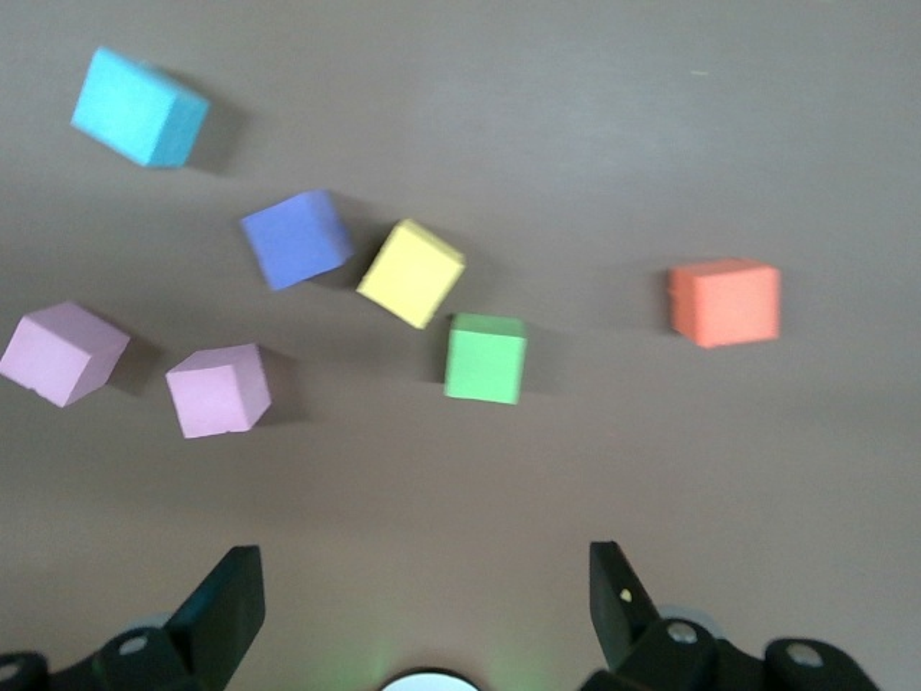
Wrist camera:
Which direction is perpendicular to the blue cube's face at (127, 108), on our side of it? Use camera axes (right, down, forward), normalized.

[-0.02, 0.30, -0.95]

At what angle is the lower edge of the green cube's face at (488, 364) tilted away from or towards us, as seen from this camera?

19 deg away from us.

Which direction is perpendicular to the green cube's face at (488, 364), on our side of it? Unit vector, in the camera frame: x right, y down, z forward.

[-0.01, 0.29, -0.96]

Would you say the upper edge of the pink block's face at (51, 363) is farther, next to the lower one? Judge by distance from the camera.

No.

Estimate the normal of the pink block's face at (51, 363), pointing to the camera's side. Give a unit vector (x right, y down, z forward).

[0.00, 0.27, -0.96]

